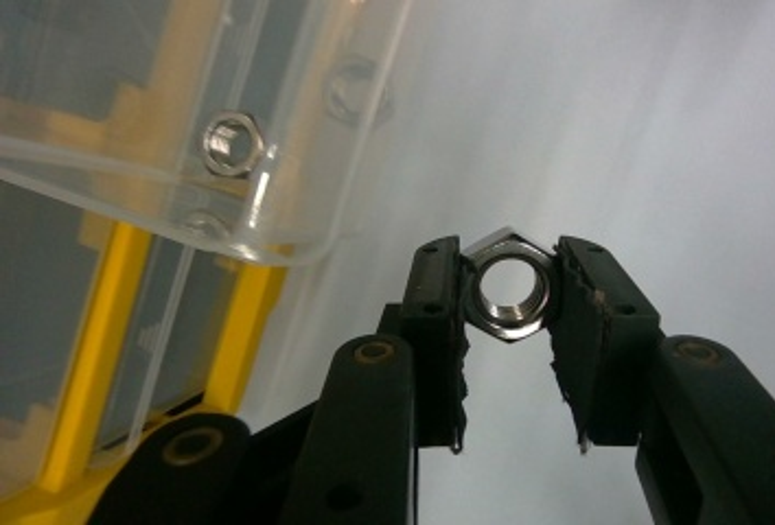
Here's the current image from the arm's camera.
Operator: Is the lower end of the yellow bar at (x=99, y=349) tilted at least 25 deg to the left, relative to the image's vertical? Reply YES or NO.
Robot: NO
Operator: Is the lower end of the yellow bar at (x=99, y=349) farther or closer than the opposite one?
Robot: farther
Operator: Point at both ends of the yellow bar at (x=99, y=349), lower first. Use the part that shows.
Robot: (x=58, y=491) and (x=134, y=226)
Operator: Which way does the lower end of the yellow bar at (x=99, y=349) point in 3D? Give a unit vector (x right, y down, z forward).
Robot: (-0.30, 0.95, 0.12)
